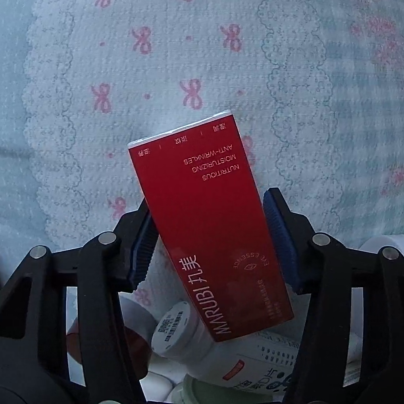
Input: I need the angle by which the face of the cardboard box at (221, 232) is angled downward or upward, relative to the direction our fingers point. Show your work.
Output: Normal (right, down, forward): [0.00, 0.22, -0.97]
Fingers: [0.04, -0.53, 0.85]
Result: 19 deg up
